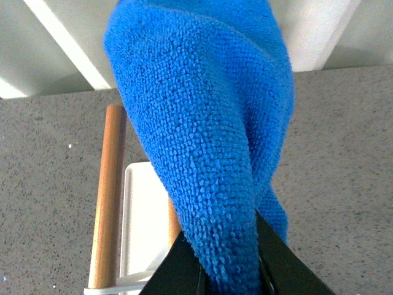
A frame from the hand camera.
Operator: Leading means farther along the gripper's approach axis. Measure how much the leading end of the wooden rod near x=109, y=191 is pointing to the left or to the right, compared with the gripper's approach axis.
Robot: Left by 5°.
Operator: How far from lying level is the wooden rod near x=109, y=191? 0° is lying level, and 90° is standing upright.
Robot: 0°.
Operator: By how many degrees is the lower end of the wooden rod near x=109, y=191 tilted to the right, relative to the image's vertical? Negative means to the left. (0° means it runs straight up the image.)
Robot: -5
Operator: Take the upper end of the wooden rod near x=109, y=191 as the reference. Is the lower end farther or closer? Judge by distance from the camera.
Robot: Closer.
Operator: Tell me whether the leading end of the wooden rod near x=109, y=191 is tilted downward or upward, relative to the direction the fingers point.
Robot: Up.
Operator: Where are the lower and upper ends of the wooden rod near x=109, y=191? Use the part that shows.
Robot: x=101, y=288 and x=117, y=105
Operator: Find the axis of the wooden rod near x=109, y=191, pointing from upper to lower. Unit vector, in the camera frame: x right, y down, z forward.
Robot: (0.06, 0.90, -0.44)
